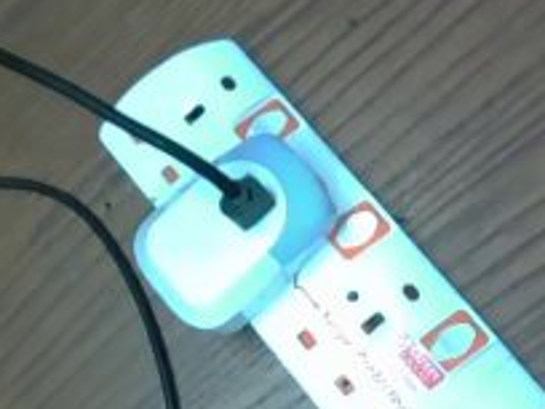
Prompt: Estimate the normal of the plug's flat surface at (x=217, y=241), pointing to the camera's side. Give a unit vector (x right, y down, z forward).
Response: x=-0.27, y=-0.10, z=-0.96

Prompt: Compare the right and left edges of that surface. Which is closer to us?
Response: the right edge

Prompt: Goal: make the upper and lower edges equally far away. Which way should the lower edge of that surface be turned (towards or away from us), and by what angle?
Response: turn it 4 degrees away from us

